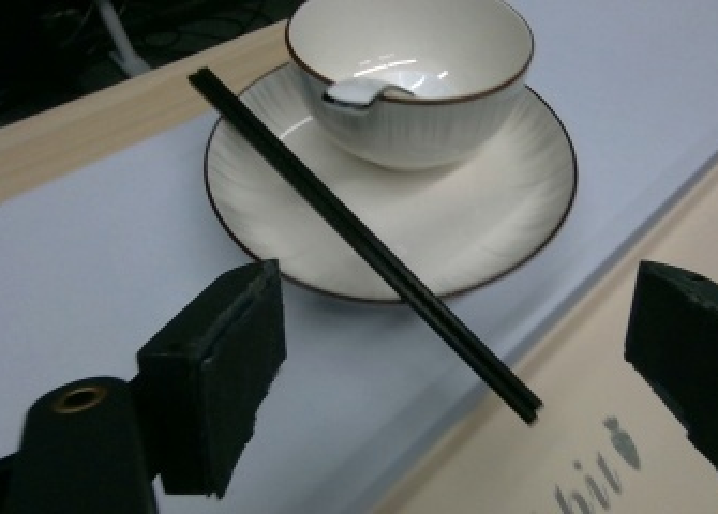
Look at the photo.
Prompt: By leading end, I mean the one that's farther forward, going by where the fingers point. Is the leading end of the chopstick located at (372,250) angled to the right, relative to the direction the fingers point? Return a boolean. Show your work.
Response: Ends: upper (194,71); lower (537,416)
Axis, lower to upper (right, down, forward): [-0.62, -0.64, 0.46]
Fingers: [0.12, -0.30, 0.95]
Result: false

